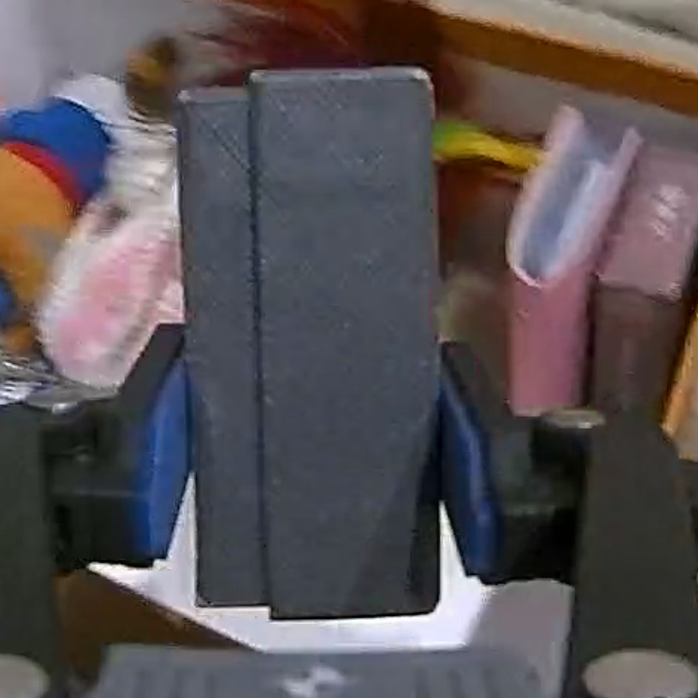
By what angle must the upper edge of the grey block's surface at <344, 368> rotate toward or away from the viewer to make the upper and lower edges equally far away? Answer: turn it away from the viewer by 3°
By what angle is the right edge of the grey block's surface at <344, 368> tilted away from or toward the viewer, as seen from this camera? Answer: toward the viewer by 2°
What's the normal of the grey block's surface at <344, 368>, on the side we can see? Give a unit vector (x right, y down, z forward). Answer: [-0.03, 0.04, -1.00]
